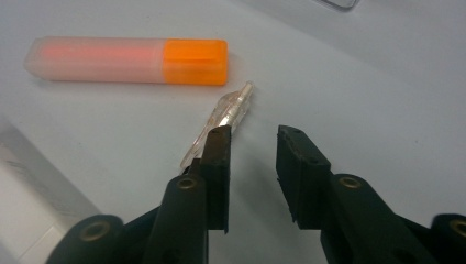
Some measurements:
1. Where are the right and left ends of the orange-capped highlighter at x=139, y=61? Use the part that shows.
x=228, y=62 and x=24, y=59
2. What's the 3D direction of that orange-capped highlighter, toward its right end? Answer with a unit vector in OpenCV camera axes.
(1.00, 0.03, -0.04)
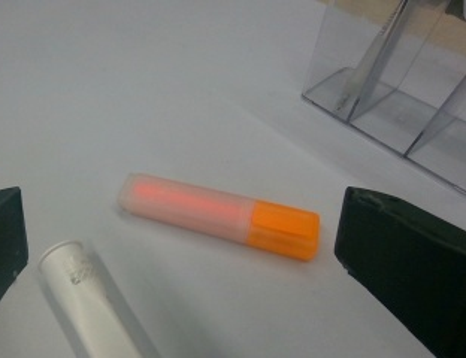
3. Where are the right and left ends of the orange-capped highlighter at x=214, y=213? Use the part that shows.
x=318, y=239 and x=120, y=190
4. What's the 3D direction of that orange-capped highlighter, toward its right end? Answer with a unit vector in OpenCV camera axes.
(0.97, 0.21, -0.08)
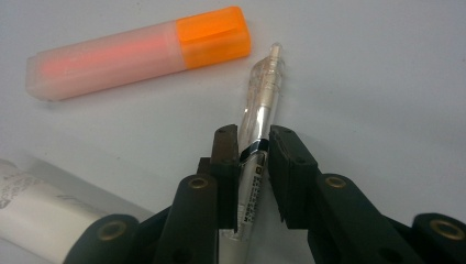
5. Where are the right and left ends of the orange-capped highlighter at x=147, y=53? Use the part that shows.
x=248, y=29 and x=22, y=82
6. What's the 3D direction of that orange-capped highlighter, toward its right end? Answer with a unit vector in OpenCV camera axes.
(0.98, -0.22, 0.00)
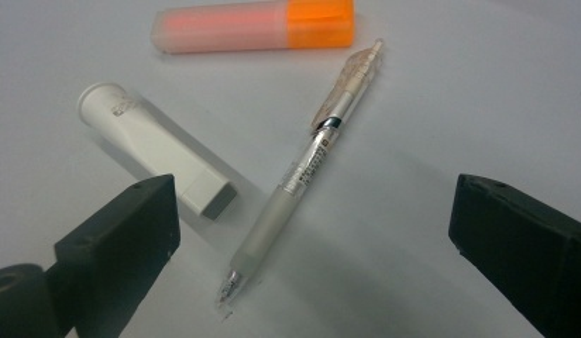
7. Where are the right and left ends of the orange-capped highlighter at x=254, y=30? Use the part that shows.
x=353, y=26 and x=150, y=34
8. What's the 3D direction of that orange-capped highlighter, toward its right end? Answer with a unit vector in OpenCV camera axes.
(0.99, 0.04, -0.16)
